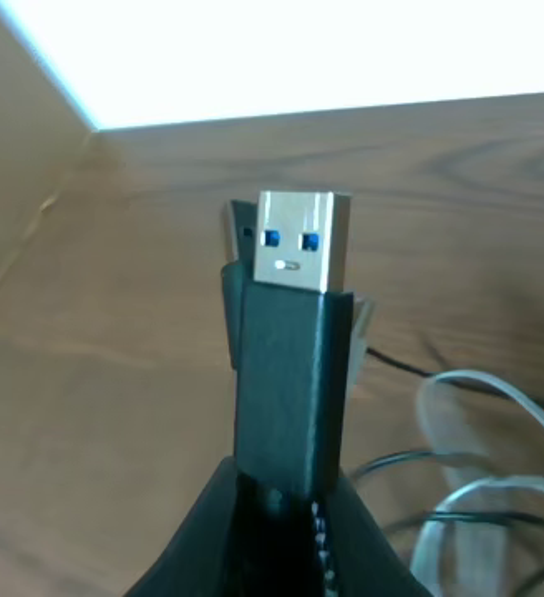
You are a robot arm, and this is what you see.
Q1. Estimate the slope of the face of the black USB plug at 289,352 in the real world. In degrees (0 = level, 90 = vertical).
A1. 29 deg

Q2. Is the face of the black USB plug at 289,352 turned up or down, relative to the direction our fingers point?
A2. up

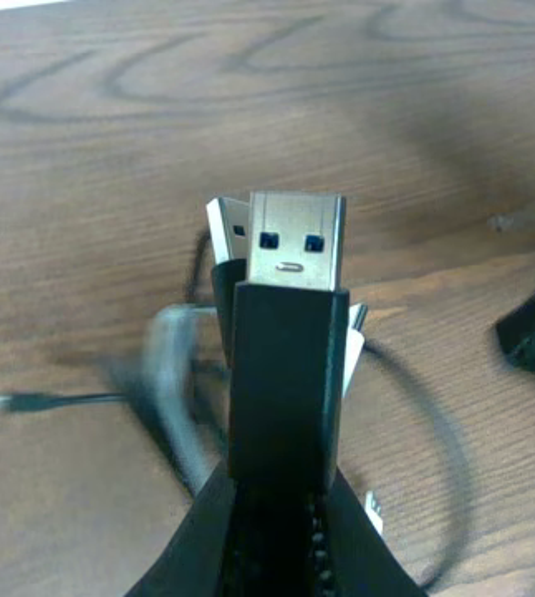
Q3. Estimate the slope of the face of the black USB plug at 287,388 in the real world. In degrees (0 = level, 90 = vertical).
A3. 27 deg

